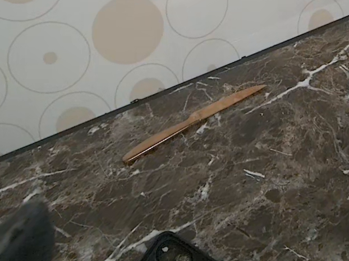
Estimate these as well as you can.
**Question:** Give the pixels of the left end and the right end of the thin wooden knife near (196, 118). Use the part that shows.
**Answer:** (122, 158) and (264, 81)

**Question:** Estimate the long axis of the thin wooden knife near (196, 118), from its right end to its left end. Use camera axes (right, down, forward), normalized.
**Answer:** (-0.89, 0.42, -0.14)

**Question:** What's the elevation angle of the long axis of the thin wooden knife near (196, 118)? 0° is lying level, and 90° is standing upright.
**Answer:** 0°.

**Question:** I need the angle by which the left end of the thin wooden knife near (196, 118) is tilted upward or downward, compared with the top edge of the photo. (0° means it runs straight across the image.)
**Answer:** Down by 28°.

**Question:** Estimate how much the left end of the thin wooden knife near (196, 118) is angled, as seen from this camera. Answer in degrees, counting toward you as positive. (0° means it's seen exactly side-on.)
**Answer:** 12

